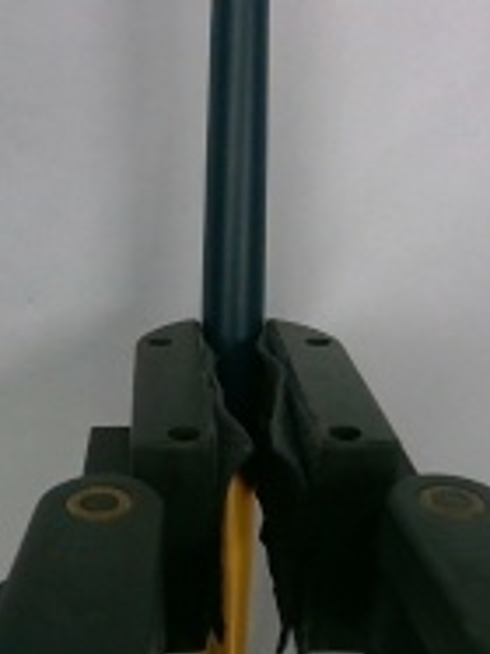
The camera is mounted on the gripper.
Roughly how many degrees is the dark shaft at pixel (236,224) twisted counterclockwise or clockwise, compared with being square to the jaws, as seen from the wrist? 0°
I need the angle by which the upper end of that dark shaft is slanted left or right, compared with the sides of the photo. right by 1°
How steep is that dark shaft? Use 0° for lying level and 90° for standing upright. 1°
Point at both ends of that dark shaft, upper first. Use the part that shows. (241,1) and (231,420)
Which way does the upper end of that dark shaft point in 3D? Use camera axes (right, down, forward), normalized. x=0.02, y=-1.00, z=-0.08
